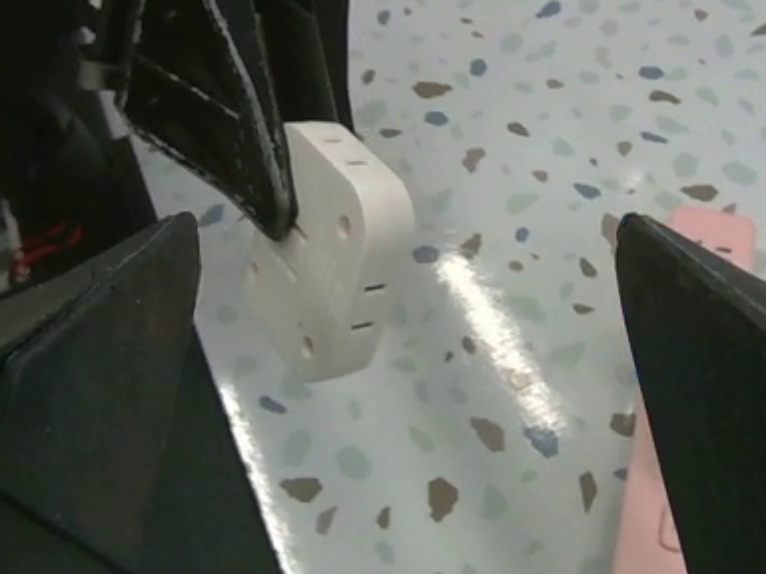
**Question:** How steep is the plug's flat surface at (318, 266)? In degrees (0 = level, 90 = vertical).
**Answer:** 53 degrees

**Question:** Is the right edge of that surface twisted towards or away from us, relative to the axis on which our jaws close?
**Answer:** Towards us

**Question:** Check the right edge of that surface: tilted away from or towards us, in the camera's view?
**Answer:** Towards us

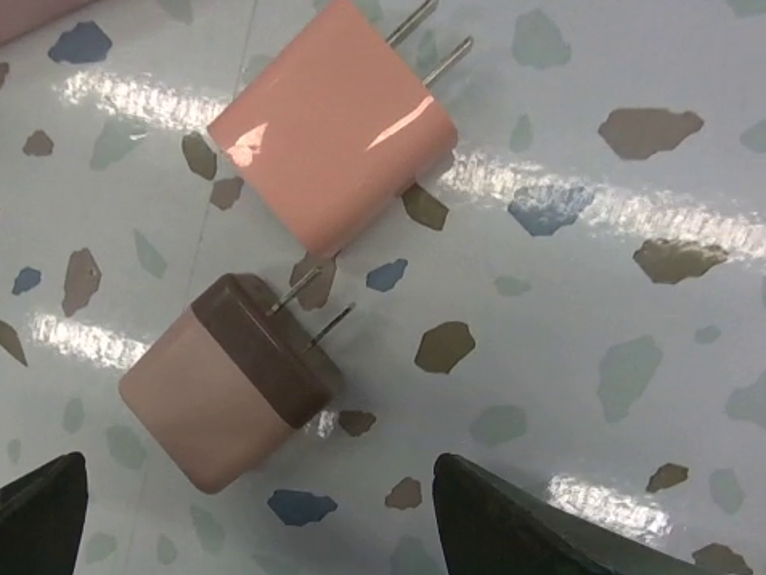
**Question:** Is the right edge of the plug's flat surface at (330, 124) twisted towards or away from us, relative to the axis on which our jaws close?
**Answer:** Towards us

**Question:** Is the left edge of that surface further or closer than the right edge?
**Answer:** Further

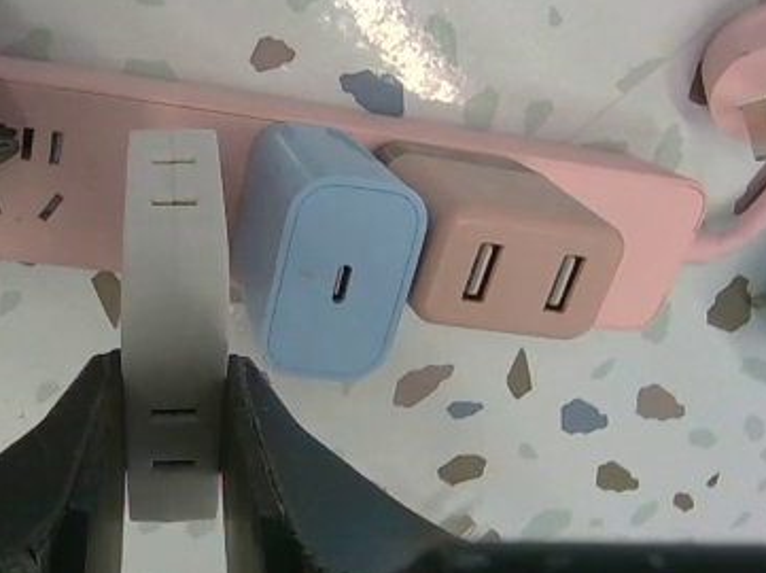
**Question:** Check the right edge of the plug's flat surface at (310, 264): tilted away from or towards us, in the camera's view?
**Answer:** Away from us

